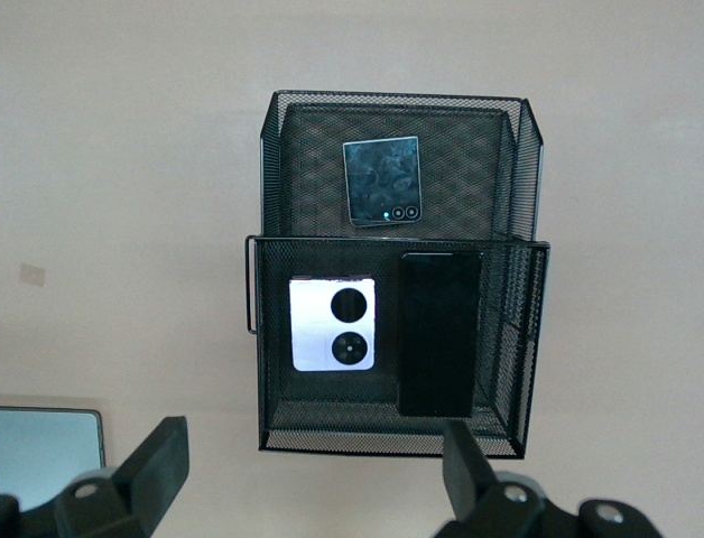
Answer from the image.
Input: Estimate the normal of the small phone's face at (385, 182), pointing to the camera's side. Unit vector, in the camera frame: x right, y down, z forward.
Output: (0.01, 0.18, -0.98)
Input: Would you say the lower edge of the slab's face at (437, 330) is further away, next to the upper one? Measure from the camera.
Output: yes
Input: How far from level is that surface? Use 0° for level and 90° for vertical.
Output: 2 deg
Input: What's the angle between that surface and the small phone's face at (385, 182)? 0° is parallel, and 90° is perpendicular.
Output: 2 deg
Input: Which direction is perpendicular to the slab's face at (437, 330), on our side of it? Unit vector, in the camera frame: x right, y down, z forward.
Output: (0.02, 0.21, -0.98)
